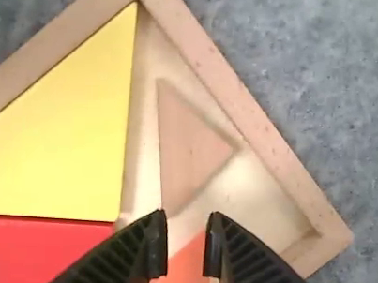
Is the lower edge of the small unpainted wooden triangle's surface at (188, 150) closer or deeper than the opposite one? deeper
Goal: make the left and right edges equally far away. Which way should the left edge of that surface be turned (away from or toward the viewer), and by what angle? turn it away from the viewer by 7 degrees
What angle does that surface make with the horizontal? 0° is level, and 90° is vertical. 1 degree
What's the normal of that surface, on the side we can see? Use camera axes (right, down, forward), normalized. [0.13, 0.23, -0.97]
